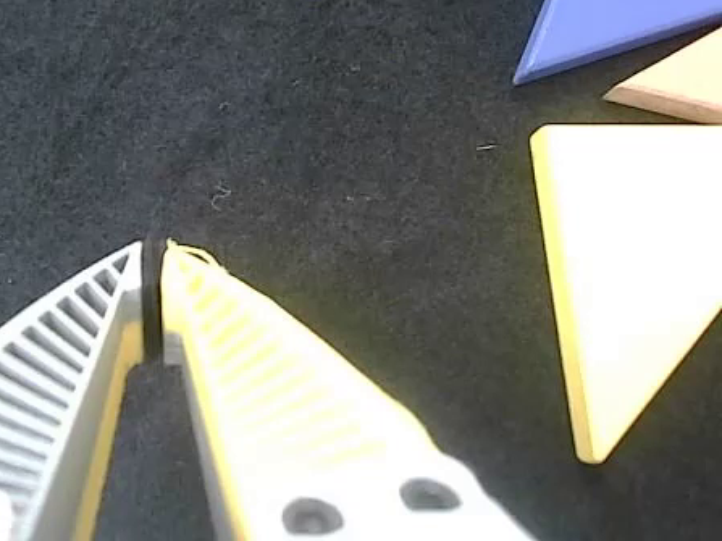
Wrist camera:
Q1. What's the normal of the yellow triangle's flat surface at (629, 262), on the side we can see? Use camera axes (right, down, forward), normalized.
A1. x=0.16, y=-0.20, z=-0.97

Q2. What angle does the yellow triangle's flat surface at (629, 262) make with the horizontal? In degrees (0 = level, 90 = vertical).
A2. 3 degrees

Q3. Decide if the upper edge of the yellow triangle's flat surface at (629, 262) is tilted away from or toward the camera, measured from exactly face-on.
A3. away

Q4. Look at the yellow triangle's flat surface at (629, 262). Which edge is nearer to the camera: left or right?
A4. left

